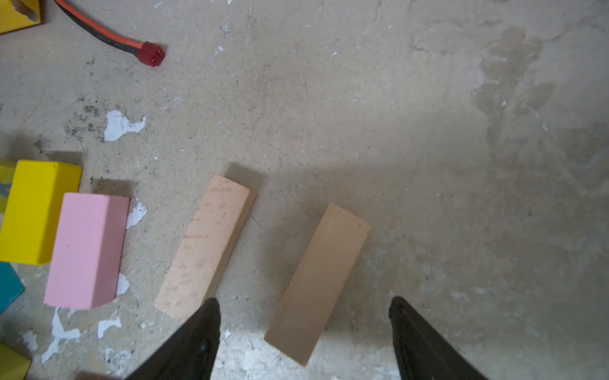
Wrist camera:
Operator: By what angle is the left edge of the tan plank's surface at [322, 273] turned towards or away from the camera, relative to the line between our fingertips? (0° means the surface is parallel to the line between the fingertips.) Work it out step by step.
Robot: Normal (right, down, forward): x=-0.13, y=-0.14, z=-0.98
Line between the fingertips: x=1.00, y=0.00, z=0.01
Result: Away by 8 deg
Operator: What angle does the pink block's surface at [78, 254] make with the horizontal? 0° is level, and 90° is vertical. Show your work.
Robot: Normal (right, down, forward): x=-0.04, y=-0.12, z=-0.99
Up: x=-0.07, y=-0.12, z=-0.99
Result: 2 deg
